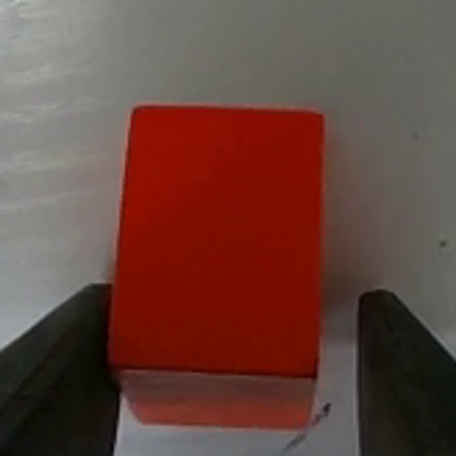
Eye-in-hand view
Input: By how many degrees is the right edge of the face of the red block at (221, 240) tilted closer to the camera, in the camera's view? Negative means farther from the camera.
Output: 3
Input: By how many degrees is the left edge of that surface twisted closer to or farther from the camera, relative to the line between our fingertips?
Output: Closer by 1°
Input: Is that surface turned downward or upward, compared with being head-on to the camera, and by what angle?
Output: Up by 5°
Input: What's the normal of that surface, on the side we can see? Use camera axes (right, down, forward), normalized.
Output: [-0.04, -0.11, -0.99]
